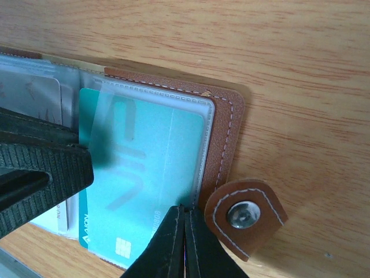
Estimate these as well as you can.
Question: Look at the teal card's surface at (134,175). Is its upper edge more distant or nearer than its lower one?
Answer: nearer

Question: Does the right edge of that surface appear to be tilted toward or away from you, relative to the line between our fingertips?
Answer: toward me

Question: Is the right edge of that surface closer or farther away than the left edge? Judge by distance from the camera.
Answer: closer

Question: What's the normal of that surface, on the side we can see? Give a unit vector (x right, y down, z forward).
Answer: [-0.30, 0.24, -0.92]

